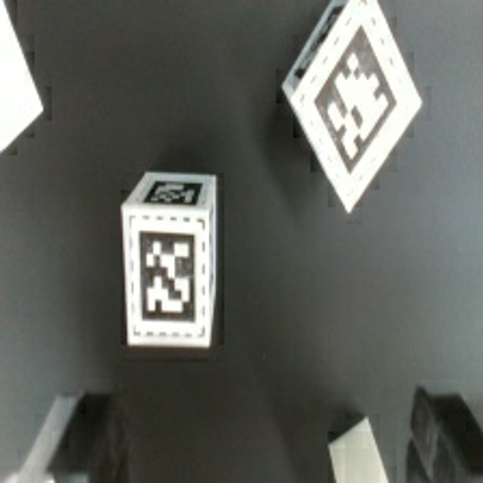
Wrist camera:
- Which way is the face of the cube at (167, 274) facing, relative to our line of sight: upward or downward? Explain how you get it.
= Normal (right, down, forward): x=-0.02, y=0.30, z=-0.95
Result: downward
